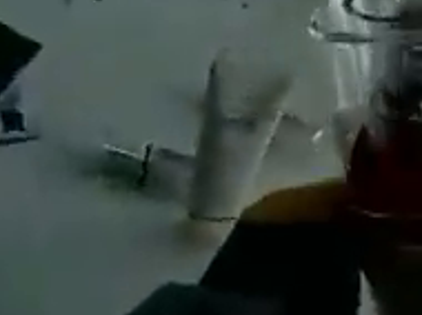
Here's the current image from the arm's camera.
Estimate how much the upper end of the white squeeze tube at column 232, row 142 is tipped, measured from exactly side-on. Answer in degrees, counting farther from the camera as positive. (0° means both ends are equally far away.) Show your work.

Ends: upper column 257, row 60; lower column 211, row 225
Axis, lower to upper (right, down, forward): [0.18, -0.66, -0.73]
Result: -46

